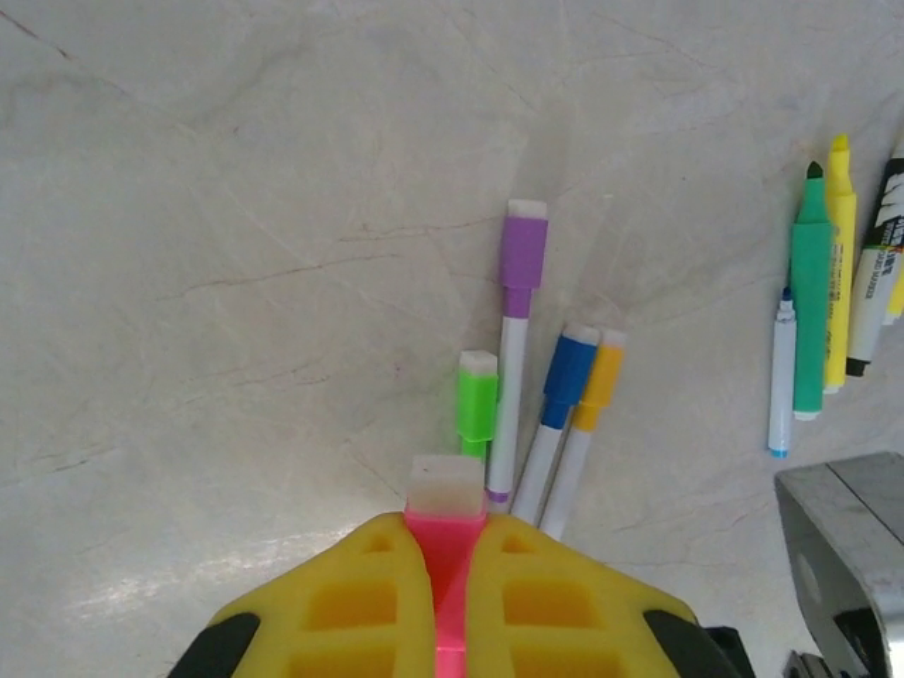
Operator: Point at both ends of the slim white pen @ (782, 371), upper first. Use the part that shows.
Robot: (786, 286) and (778, 458)
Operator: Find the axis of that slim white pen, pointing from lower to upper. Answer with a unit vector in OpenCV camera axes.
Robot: (-0.13, -0.95, -0.28)
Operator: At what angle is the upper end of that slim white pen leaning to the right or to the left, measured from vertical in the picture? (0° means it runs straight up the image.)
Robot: right by 3°
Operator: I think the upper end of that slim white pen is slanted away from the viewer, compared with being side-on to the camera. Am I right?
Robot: no
